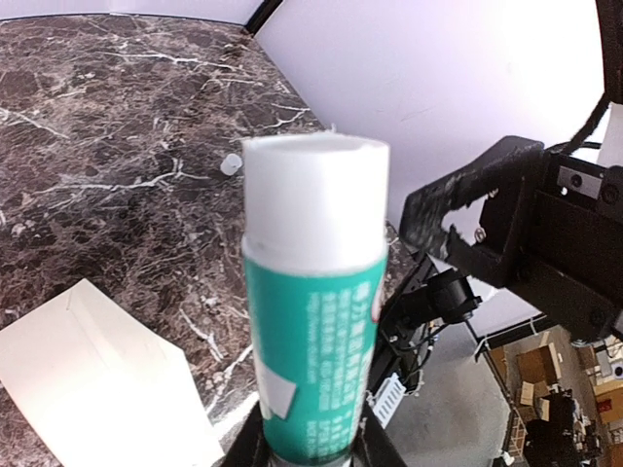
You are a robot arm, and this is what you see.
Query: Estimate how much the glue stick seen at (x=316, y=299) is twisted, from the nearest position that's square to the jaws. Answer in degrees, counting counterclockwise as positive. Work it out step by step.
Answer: Ends: upper (x=322, y=132); lower (x=307, y=466)
Axis, lower to upper (right, down, forward): [0.03, -0.94, -0.34]
Fingers: [-0.02, -0.40, 0.92]
Result: -2
